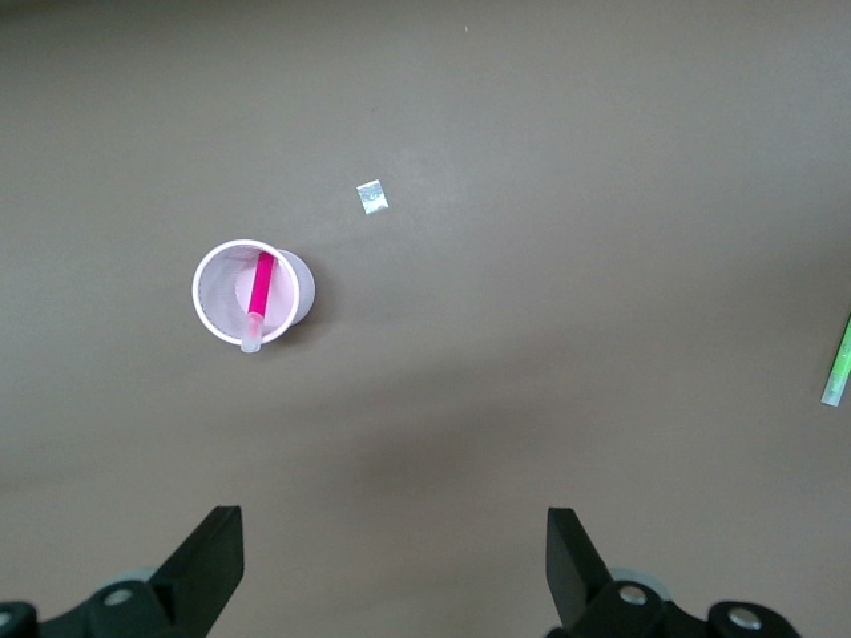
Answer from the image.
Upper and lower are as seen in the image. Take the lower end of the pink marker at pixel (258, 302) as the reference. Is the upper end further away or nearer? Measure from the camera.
Further away
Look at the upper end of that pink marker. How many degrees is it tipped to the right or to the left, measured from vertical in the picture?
10 deg to the right
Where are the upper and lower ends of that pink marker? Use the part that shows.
(267, 252) and (249, 352)
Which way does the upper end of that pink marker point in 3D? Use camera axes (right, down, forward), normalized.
x=0.02, y=-0.89, z=0.45
